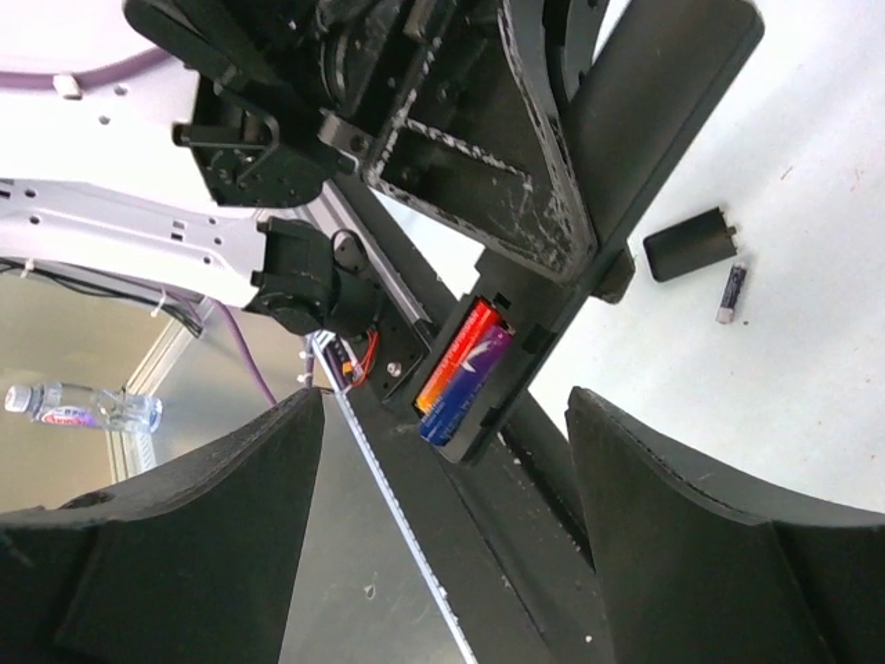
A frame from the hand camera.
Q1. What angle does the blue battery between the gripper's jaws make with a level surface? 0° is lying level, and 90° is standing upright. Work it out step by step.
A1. Ends: upper (503, 328); lower (428, 441)
Axis, lower to upper (right, down, forward): x=0.52, y=-0.82, z=-0.25
Up: x=-0.61, y=-0.25, z=-0.75
Result: 5 degrees

